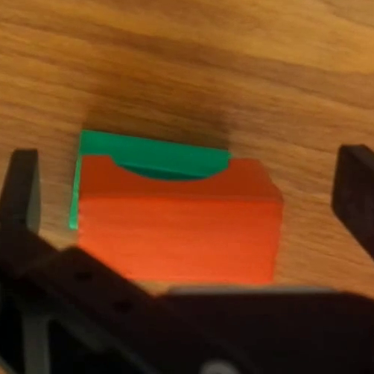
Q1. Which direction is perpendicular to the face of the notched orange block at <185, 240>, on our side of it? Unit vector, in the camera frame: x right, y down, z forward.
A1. [0.17, 0.41, -0.90]

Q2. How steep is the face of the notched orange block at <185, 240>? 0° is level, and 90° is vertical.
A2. 4 degrees

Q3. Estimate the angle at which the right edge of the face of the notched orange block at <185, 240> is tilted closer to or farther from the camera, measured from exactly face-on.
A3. 11 degrees farther from the camera

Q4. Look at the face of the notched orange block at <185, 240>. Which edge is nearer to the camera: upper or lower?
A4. The upper edge

